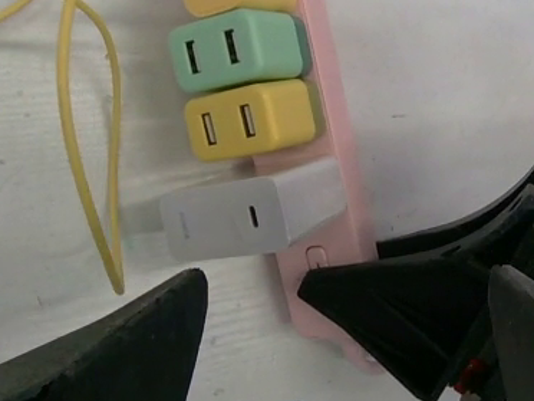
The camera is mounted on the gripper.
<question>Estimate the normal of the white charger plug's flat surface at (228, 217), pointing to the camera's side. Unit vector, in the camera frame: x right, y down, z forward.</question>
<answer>[-0.51, 0.16, -0.85]</answer>
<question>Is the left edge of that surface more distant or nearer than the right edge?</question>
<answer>more distant</answer>
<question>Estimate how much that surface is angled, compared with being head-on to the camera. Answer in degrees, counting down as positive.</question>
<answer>13</answer>
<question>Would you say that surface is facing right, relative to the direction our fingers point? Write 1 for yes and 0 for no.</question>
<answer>0</answer>
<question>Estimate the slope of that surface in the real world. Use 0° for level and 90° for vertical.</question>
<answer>55°</answer>
